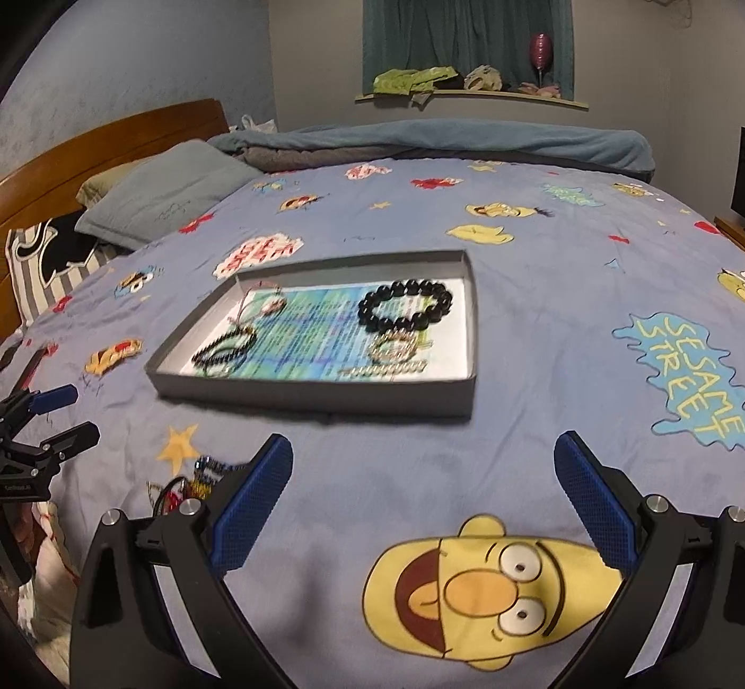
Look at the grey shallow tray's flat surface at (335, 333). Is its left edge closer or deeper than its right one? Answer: Deeper
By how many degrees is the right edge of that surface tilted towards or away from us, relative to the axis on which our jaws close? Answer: Towards by 6°
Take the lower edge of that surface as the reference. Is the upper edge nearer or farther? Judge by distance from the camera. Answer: Farther
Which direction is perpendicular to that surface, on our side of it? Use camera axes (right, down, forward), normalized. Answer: (-0.18, -0.77, -0.61)
